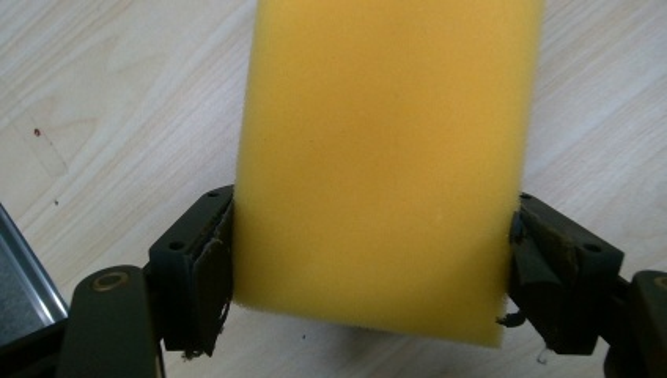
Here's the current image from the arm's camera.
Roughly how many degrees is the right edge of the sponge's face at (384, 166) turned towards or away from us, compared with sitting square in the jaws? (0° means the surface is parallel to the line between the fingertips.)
Towards by 5 degrees

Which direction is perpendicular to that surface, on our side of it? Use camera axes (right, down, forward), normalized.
(-0.09, 0.04, -1.00)

